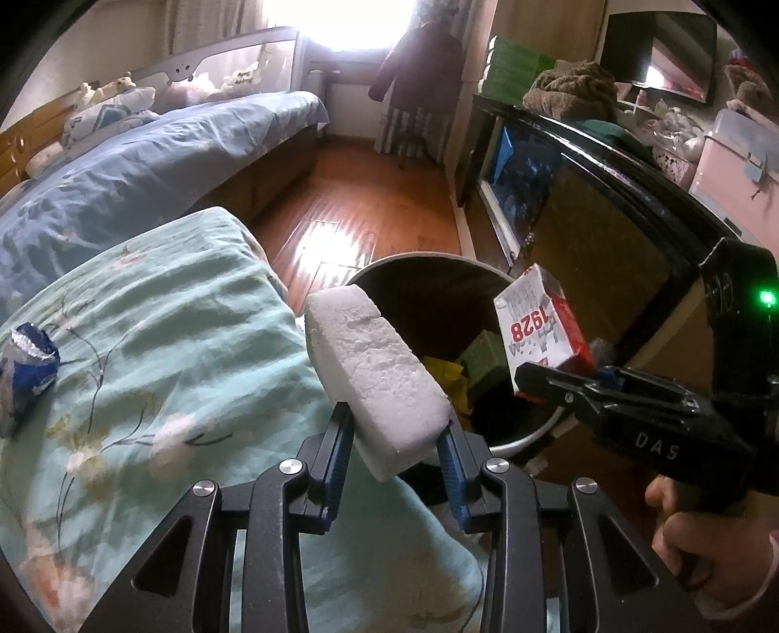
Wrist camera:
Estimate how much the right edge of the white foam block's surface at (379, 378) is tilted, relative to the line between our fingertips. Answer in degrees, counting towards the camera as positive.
-8
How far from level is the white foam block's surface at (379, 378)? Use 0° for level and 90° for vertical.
1 deg.
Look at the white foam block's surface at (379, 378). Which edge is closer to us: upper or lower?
Lower.
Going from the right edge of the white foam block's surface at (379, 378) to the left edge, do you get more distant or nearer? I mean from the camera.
Nearer.
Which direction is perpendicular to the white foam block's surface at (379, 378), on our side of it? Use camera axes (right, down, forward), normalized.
(0.15, -0.69, -0.71)
